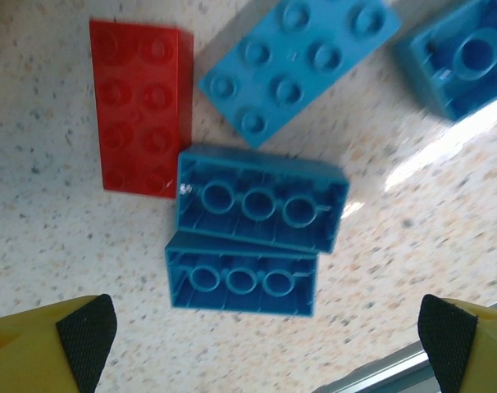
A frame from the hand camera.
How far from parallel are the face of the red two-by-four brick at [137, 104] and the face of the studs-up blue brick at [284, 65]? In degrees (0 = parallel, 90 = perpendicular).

1°

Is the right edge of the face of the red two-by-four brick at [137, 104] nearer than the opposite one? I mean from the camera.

yes

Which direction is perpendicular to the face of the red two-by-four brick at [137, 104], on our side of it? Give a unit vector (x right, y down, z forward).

x=-0.13, y=0.36, z=-0.92

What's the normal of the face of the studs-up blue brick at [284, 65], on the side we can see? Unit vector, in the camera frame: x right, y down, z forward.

x=-0.14, y=0.36, z=-0.92

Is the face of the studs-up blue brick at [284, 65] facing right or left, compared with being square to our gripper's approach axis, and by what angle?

left by 5°

